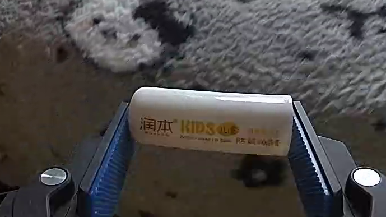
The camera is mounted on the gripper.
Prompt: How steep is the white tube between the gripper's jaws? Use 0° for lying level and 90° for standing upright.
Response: 4 degrees

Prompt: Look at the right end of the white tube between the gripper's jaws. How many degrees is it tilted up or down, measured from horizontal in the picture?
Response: down by 5 degrees

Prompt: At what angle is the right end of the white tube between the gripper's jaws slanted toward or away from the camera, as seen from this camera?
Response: toward the camera by 8 degrees

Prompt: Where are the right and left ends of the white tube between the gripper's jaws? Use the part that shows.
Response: (x=292, y=128) and (x=128, y=114)

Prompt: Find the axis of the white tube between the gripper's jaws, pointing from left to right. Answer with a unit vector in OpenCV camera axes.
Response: [0.98, 0.08, -0.18]

